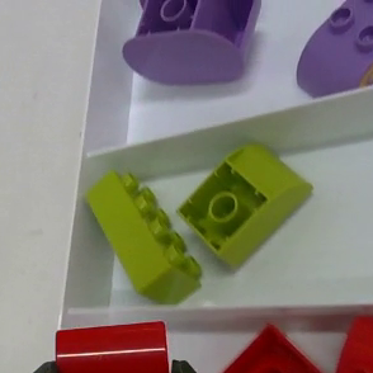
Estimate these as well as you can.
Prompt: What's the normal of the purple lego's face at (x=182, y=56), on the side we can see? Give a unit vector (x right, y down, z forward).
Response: x=-0.26, y=0.92, z=-0.31

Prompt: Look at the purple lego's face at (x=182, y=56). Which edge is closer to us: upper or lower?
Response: the upper edge

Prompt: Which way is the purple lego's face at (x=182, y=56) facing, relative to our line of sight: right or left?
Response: left

